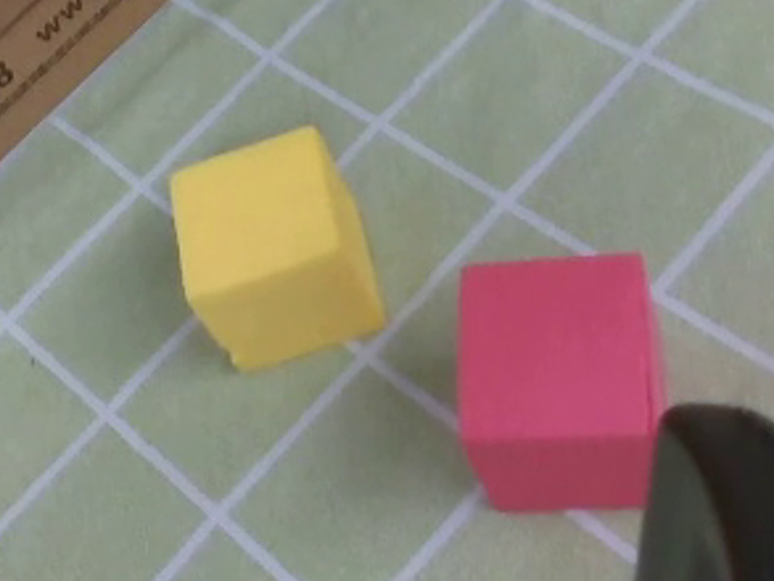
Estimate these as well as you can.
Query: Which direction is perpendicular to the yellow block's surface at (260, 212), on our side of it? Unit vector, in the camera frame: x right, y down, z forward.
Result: (-0.25, -0.46, -0.85)
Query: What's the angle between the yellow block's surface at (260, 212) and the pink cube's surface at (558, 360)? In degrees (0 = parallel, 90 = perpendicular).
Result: 1°
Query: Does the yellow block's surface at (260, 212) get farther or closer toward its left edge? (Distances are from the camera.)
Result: farther
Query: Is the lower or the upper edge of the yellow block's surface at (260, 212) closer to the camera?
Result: lower
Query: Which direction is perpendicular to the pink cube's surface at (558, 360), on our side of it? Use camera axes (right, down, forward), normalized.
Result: (-0.25, -0.45, -0.86)
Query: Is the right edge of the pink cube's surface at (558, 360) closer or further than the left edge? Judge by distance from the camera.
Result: closer
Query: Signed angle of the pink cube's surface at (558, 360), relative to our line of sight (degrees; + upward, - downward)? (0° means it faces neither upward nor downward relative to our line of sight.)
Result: 25
